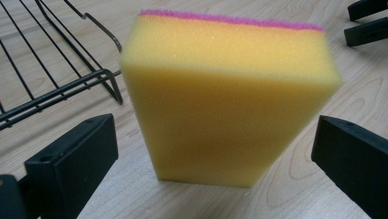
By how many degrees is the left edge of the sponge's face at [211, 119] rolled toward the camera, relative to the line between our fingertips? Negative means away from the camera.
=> -4
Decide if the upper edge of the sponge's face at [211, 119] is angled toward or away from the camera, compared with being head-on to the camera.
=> Toward.
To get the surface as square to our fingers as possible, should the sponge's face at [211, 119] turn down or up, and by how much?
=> Turn it up by 34 deg.
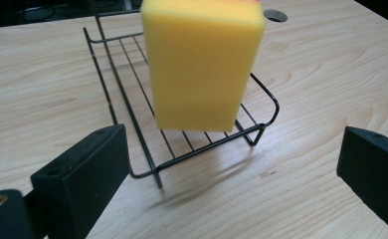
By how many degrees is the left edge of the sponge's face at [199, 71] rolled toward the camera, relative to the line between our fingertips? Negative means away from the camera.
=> 3
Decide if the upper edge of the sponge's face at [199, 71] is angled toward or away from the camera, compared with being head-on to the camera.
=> Toward.
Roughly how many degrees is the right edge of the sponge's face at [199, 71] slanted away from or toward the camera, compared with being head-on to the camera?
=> Away by 1 deg.
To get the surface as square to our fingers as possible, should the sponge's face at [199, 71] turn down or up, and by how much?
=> Turn it up by 33 deg.
